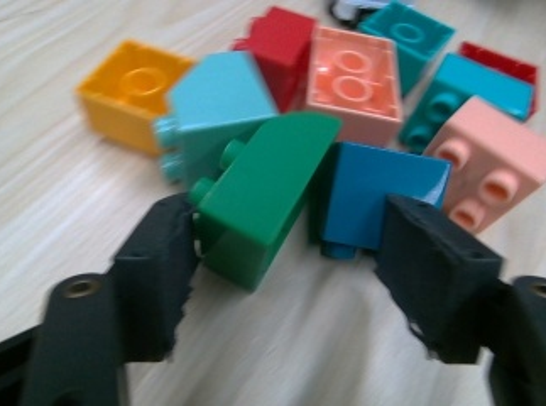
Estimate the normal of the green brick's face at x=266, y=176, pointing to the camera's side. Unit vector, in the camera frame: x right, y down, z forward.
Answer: [0.12, -0.53, -0.84]
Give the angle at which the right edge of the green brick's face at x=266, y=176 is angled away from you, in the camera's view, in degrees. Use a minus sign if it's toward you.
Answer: 7
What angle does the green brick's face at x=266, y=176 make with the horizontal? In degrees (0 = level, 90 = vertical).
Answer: 2°
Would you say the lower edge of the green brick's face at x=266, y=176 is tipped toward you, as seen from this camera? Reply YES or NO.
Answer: YES
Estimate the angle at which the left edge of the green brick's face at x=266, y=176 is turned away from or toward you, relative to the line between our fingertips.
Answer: toward by 5°
